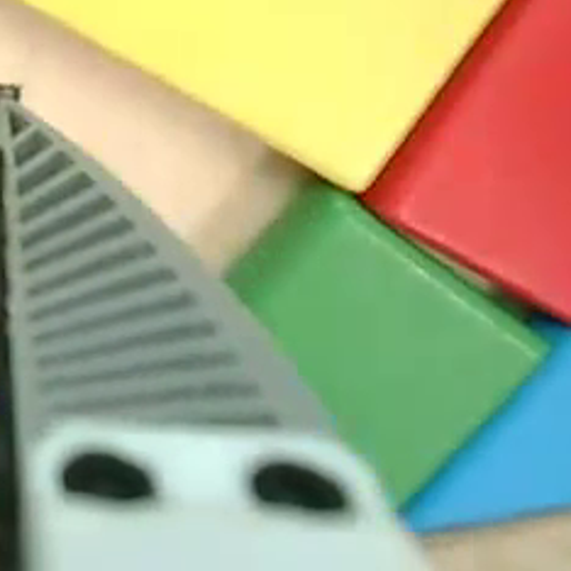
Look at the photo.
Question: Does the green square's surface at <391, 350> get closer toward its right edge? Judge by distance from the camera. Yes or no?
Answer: no

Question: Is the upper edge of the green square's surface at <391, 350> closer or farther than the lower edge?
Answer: closer

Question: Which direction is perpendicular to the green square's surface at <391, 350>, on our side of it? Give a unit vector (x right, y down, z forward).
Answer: (0.38, 0.43, -0.82)

